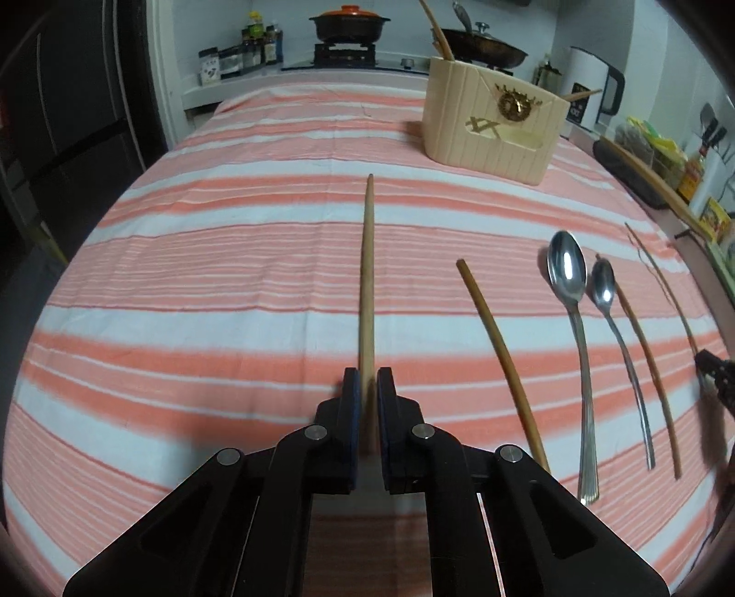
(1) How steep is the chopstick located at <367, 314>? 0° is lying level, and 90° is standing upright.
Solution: 1 degree
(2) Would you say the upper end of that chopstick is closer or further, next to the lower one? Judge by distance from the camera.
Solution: Further
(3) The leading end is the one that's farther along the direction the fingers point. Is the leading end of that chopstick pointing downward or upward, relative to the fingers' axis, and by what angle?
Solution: Upward by 37 degrees
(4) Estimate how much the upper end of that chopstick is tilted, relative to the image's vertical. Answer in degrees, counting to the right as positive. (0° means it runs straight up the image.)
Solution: 0
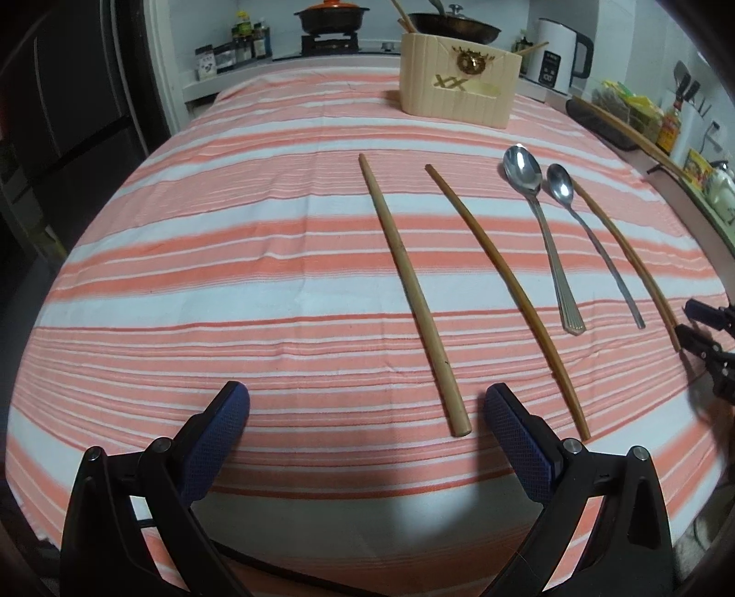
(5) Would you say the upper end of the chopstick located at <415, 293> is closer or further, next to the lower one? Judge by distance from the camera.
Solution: Further
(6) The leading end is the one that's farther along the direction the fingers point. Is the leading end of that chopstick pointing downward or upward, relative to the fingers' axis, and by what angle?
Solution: Upward by 39 degrees
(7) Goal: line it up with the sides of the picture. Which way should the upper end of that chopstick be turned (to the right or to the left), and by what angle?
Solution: Turn it to the right by 20 degrees
